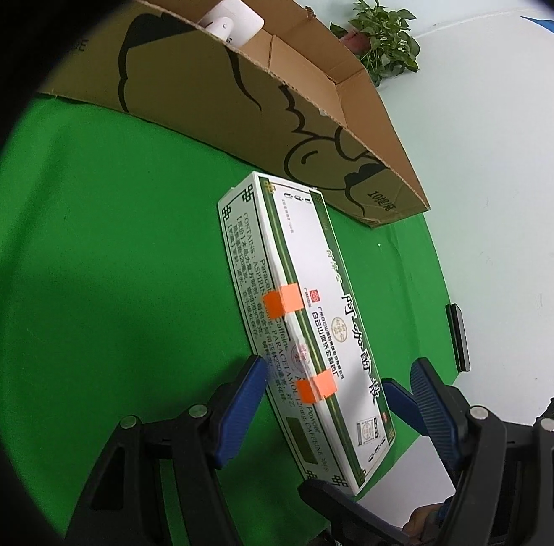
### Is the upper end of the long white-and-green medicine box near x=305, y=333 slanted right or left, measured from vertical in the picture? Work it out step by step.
Ends: upper x=267, y=168; lower x=356, y=494
Result: Left

